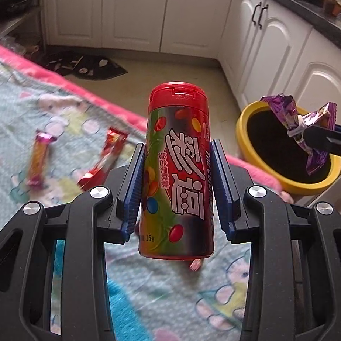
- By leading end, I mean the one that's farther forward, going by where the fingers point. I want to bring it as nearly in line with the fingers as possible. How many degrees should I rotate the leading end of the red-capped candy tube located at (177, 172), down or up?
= Turn it 40° down
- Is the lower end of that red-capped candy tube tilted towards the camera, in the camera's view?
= Yes
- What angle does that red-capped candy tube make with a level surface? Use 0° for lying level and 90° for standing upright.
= 18°
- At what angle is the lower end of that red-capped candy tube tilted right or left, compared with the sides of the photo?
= 0°
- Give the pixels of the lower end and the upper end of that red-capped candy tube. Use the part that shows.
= (176, 261) and (177, 82)
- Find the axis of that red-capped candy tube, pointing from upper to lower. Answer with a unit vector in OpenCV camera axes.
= x=-0.02, y=0.96, z=-0.27
